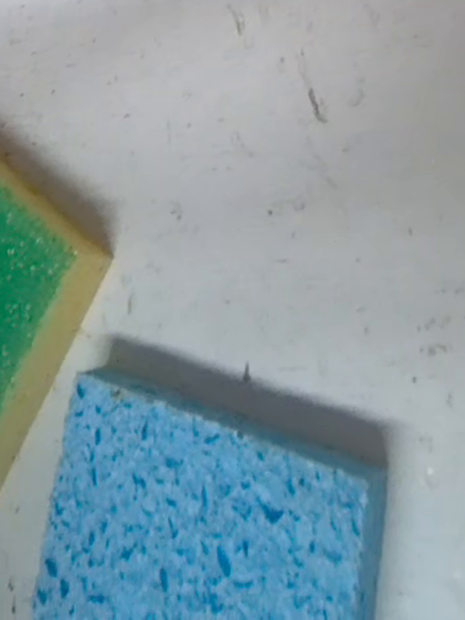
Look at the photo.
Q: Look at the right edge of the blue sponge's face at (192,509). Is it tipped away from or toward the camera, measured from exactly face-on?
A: Toward the camera
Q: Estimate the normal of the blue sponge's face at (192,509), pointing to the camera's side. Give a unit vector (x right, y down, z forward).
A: (-0.47, 0.03, -0.88)
